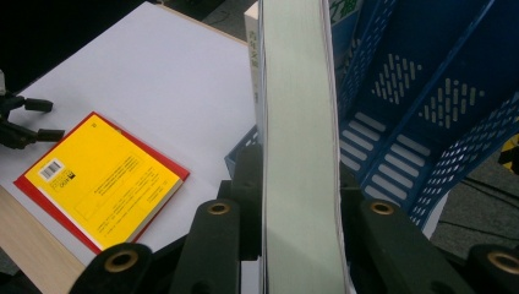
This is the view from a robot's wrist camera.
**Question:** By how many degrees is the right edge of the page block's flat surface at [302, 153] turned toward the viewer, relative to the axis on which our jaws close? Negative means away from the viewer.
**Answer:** 2

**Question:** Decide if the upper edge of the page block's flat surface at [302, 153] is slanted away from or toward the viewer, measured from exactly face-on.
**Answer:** Away

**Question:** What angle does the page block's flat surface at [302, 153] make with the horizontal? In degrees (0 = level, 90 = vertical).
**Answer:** 15°

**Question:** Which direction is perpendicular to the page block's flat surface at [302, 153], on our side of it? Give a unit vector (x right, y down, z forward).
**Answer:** [-0.03, -0.24, -0.97]

